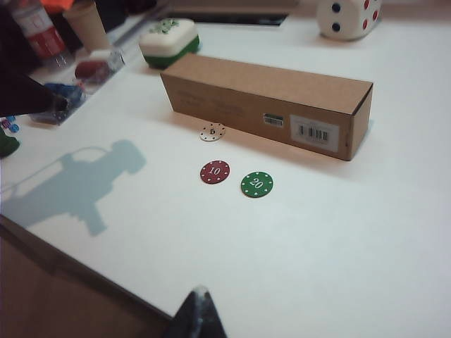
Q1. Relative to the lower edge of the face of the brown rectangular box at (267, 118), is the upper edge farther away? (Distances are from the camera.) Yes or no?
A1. no

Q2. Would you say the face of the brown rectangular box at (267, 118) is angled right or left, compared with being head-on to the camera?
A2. left

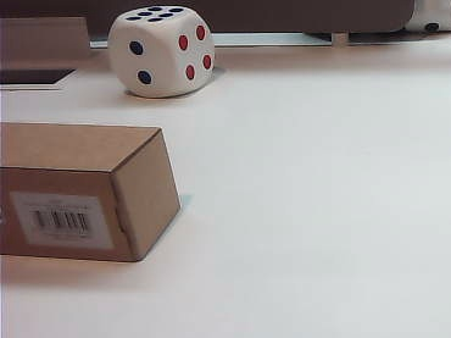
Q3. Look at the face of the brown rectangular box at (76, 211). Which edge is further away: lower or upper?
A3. lower

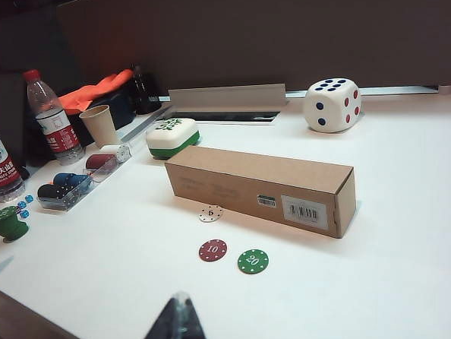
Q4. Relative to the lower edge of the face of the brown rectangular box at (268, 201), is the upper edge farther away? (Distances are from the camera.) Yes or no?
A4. no

